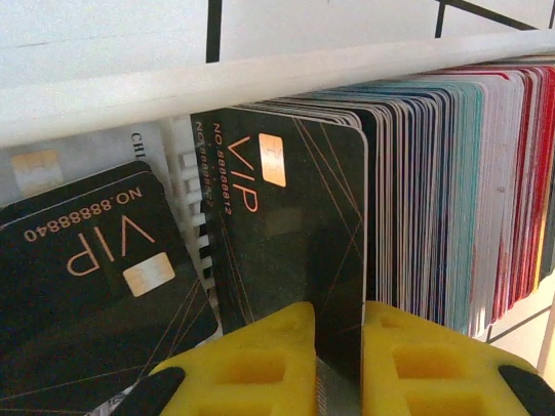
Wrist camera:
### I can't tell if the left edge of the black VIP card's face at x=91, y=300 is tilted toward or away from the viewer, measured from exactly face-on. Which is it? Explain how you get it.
Normal (right, down, forward): (0.50, 0.27, -0.82)
Result: toward the viewer

